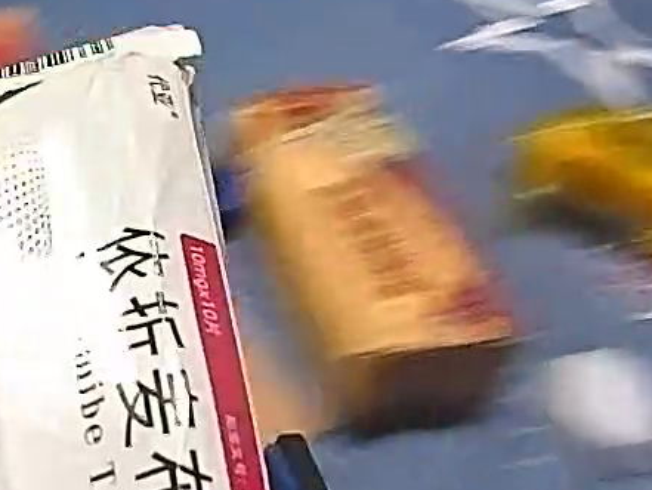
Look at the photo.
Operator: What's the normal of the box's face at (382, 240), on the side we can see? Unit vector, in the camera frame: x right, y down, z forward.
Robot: x=0.09, y=-0.80, z=-0.59
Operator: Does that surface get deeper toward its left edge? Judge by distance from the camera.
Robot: No
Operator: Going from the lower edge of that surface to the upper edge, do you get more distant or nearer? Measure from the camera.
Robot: More distant
